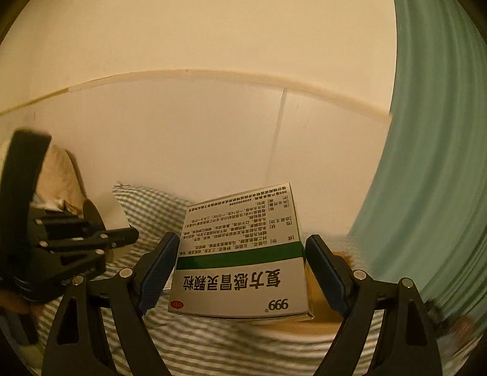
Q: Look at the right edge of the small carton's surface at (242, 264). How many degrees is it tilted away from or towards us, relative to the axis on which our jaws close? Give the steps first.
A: Normal (right, down, forward): x=-0.35, y=-0.65, z=-0.68
Line between the fingertips: x=1.00, y=0.00, z=0.00
Result: 21 degrees towards
